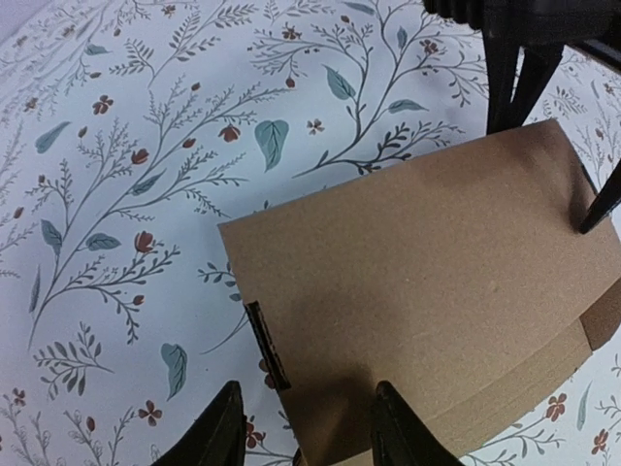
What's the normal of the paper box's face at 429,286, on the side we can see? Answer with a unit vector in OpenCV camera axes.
[0.05, -0.32, -0.95]
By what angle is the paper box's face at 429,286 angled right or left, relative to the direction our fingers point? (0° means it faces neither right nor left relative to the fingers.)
Right by 4 degrees.
